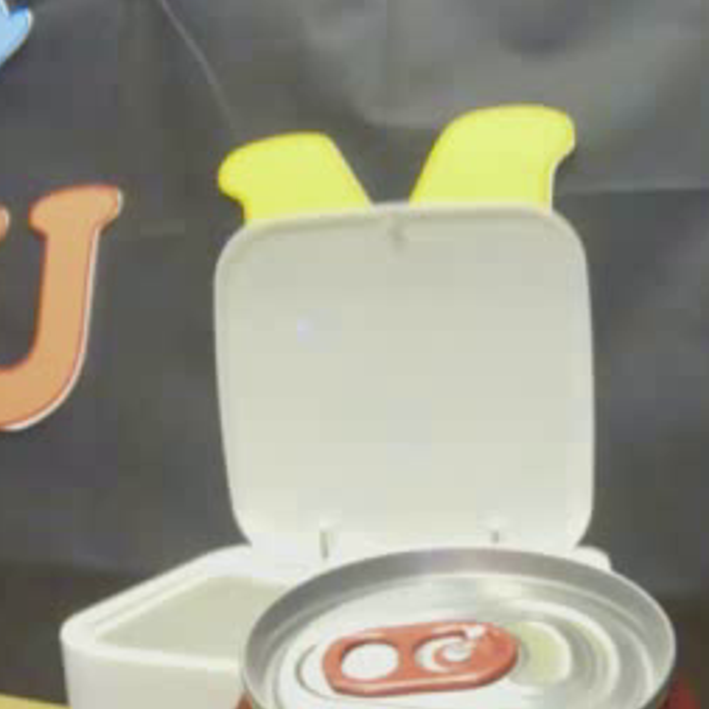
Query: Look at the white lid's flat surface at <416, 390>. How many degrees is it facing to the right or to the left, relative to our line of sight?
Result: 13° left.
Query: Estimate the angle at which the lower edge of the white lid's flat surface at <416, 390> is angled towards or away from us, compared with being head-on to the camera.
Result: 9° away.
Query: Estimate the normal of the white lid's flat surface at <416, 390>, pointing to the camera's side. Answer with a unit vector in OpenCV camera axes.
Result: [-0.29, 0.11, -0.95]
